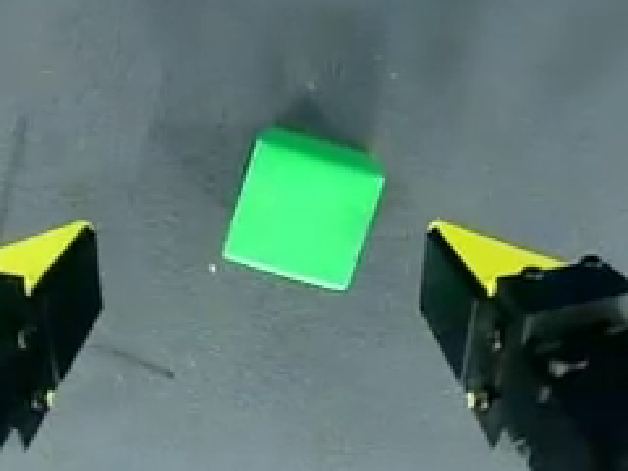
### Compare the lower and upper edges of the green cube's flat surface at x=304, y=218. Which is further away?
The lower edge

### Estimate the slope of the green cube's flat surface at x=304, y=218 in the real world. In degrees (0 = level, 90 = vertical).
2 deg

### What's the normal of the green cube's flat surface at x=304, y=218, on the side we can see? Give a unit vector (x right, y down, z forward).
(0.00, 0.30, -0.95)

